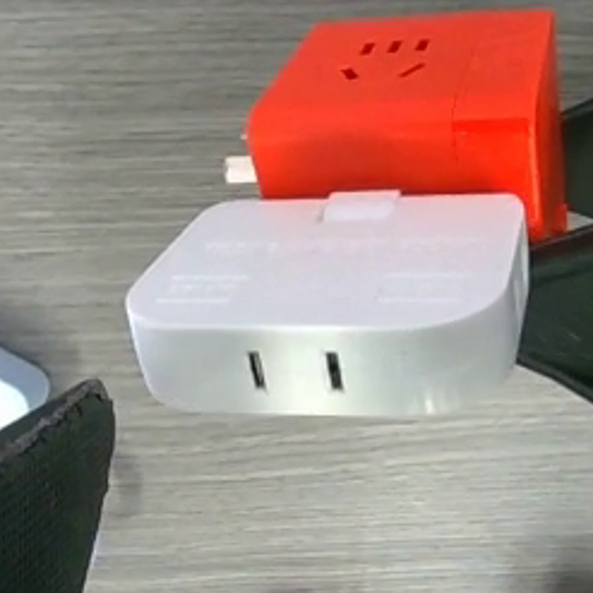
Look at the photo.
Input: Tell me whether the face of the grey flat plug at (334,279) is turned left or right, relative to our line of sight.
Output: Left
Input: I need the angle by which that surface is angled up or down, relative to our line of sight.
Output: 62 degrees up
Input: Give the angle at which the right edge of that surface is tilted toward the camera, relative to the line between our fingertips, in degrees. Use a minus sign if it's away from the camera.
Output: 6
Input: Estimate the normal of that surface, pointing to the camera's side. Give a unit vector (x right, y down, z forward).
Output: x=-0.16, y=-0.87, z=-0.47
